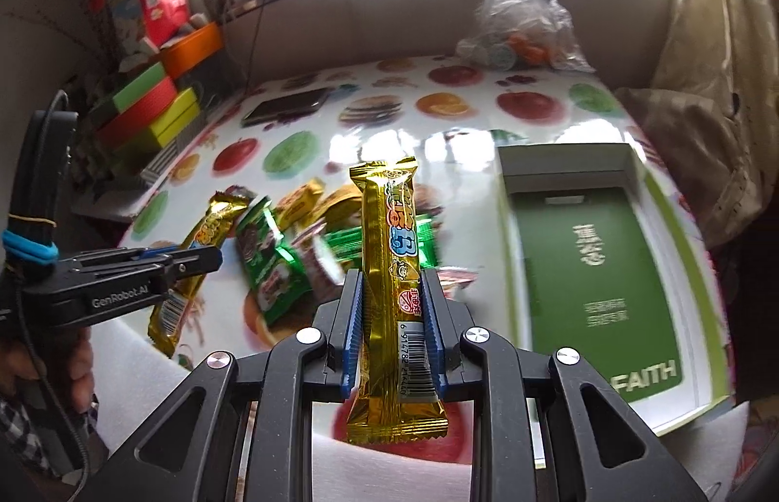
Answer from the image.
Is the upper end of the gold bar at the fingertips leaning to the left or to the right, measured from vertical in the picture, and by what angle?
2 degrees to the left.

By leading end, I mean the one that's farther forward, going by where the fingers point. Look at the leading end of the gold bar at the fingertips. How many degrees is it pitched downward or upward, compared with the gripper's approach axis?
40 degrees upward.

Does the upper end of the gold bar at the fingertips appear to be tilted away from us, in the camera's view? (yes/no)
Yes.

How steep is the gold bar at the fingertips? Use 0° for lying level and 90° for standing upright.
11 degrees.

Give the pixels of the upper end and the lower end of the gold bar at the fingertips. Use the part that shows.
(387, 158) and (398, 445)

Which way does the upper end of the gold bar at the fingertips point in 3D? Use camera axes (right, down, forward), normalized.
(-0.03, -0.90, 0.43)

